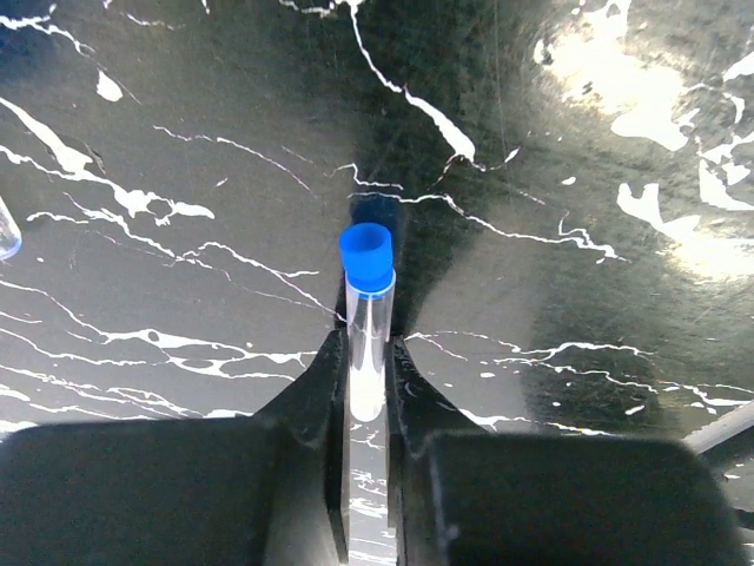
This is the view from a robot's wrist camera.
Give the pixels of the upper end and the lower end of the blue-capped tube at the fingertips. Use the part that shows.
<371, 223> and <365, 421>

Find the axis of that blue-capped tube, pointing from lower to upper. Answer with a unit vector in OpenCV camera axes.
x=0.03, y=-0.66, z=-0.75

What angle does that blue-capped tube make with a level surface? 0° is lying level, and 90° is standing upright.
2°

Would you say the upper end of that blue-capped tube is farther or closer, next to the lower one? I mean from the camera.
closer

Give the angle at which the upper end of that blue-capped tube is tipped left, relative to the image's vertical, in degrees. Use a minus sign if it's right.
-2

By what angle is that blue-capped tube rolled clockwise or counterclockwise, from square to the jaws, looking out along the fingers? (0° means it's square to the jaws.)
clockwise by 1°

